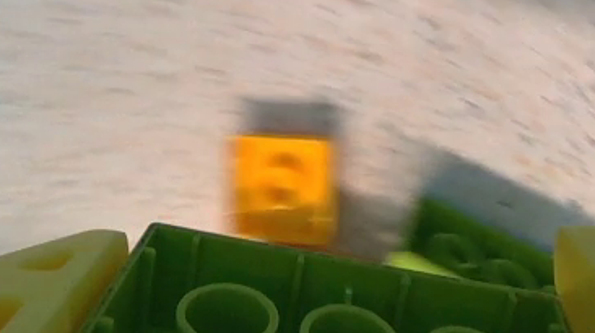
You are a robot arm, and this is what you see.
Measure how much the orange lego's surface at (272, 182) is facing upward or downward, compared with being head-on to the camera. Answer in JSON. {"direction": "down", "degrees": 5}
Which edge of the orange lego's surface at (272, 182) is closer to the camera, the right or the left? the right edge
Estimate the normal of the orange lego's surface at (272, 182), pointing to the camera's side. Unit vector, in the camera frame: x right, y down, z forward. (-0.16, 0.06, -0.99)
